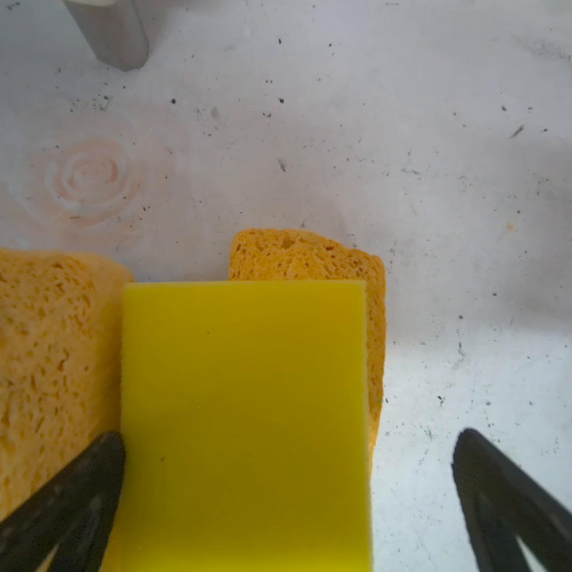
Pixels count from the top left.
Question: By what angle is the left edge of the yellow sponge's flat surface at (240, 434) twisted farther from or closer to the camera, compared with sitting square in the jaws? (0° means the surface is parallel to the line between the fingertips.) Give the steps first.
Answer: Normal (right, down, forward): [0.11, 0.00, -0.99]
Line between the fingertips: [1.00, 0.00, 0.00]
Result: Closer to the camera by 6 degrees

